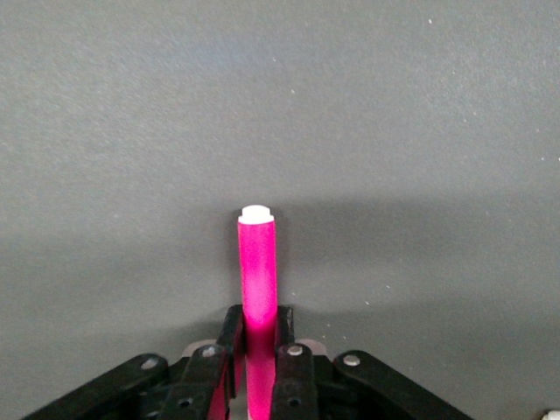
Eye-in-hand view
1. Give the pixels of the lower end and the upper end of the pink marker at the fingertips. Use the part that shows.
(263, 419) and (255, 205)
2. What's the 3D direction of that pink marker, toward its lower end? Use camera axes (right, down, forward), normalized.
[0.03, 0.99, 0.13]
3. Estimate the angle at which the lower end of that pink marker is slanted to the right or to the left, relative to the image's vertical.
to the right by 2°
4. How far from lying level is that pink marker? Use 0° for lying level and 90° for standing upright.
1°
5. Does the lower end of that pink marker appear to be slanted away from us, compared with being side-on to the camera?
yep
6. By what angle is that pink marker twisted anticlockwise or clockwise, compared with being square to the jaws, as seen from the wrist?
0°
